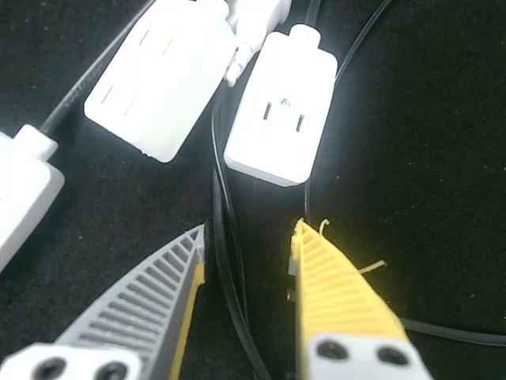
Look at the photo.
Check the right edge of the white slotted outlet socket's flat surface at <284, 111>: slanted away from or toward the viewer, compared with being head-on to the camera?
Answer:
away
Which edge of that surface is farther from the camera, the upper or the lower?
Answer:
upper
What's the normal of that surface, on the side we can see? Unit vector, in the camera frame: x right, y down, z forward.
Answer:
x=0.17, y=-0.10, z=-0.98
